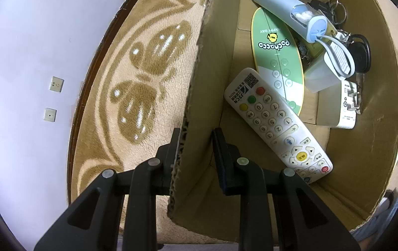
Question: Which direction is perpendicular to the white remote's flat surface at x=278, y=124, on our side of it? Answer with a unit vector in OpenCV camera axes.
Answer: (-0.52, 0.38, -0.76)

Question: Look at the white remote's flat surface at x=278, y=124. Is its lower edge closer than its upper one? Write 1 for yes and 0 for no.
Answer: 0

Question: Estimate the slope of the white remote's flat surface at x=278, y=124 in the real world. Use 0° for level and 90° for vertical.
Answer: 29 degrees

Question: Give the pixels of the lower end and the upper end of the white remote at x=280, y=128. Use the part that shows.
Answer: x=322, y=179 and x=233, y=79

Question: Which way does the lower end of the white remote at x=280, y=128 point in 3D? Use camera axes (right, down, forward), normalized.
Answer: (0.67, 0.74, -0.09)

